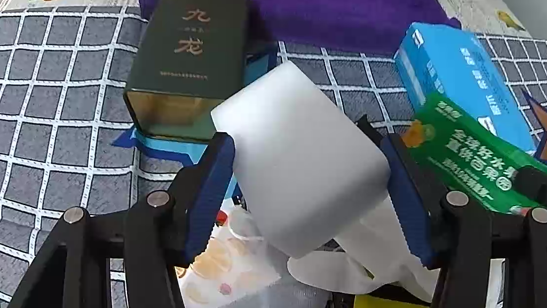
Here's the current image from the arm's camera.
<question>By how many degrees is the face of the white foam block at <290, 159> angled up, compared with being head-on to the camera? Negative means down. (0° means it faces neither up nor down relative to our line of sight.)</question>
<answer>27</answer>
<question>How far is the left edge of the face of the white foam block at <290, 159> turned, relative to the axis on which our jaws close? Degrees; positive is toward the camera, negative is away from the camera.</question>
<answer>-20</answer>
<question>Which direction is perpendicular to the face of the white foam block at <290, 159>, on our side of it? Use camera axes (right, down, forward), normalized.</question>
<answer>x=-0.41, y=-0.44, z=-0.80</answer>
